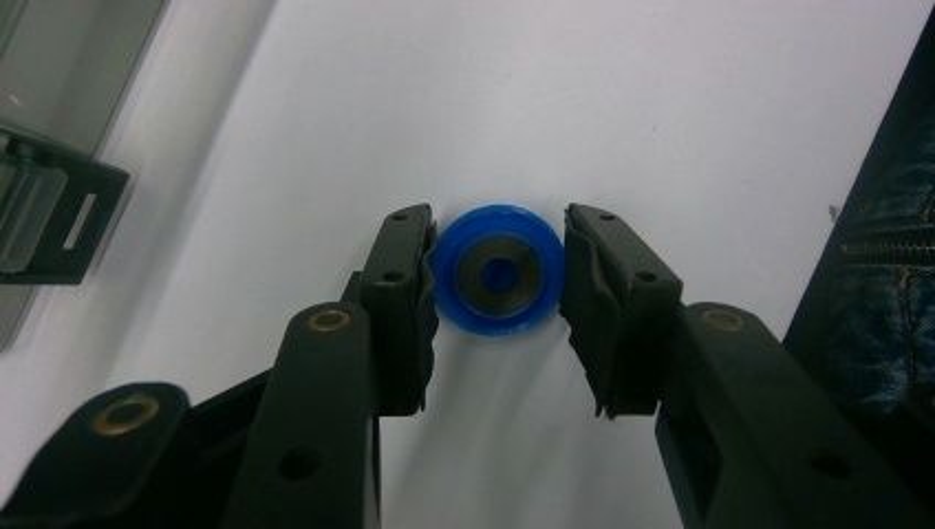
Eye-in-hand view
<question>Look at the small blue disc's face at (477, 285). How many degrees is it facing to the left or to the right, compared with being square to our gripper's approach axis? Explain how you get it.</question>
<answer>Normal (right, down, forward): x=0.04, y=0.15, z=-0.99
Fingers: x=0.00, y=-0.30, z=0.95
Result: 2° to the right</answer>
